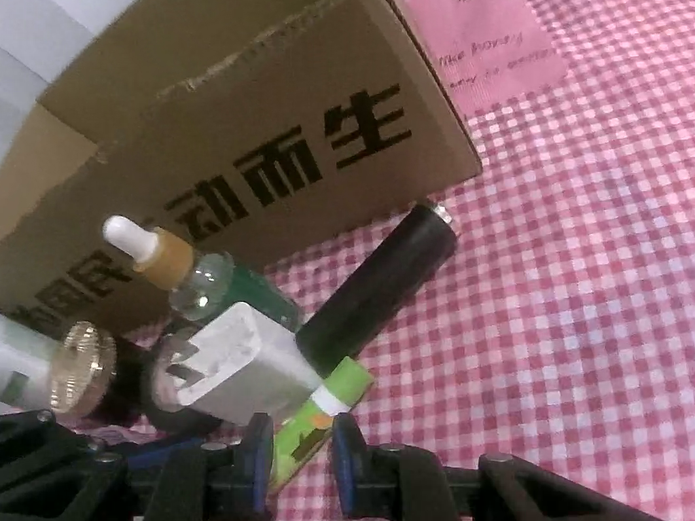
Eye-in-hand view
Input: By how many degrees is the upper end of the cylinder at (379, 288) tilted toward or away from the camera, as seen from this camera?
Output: toward by 1 degree
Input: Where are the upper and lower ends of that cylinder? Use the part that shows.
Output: (448, 212) and (308, 364)
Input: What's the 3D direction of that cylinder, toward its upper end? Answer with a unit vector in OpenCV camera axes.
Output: (0.68, -0.74, -0.02)
